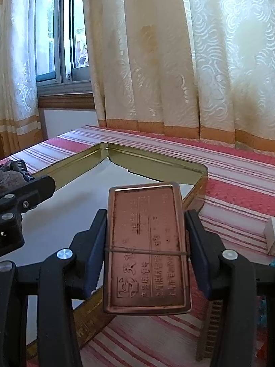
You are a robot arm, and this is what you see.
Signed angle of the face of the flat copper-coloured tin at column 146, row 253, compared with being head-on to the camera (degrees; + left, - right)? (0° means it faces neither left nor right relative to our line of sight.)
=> 6
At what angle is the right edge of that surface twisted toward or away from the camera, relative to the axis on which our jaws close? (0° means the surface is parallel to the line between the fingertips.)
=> 6 degrees toward.
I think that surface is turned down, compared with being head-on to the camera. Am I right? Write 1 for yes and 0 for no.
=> 0
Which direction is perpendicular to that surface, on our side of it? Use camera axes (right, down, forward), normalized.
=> (-0.13, -0.59, -0.80)
